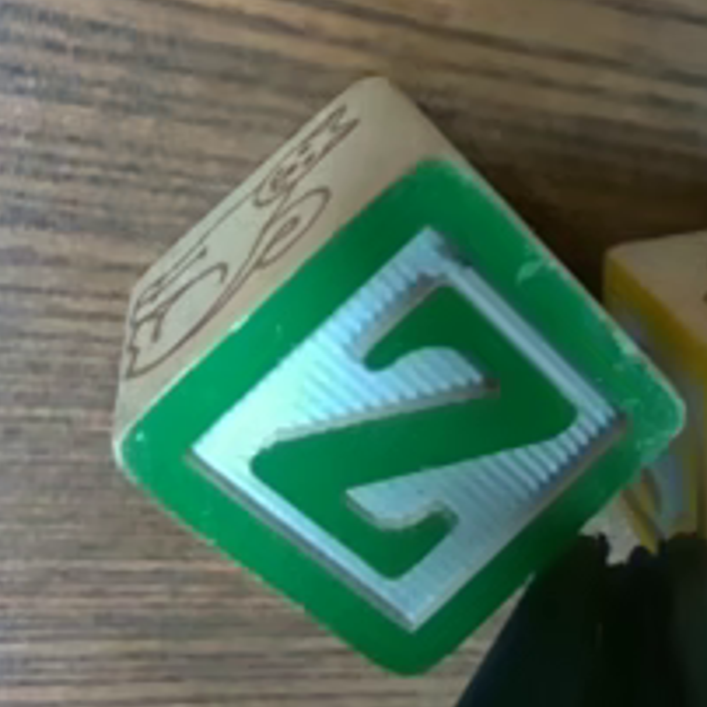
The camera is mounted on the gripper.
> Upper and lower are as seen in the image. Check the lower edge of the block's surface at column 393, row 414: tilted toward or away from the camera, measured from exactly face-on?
away
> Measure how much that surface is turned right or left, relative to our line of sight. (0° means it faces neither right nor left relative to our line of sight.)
5° right
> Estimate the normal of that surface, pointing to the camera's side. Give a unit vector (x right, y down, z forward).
(0.04, 0.40, -0.91)
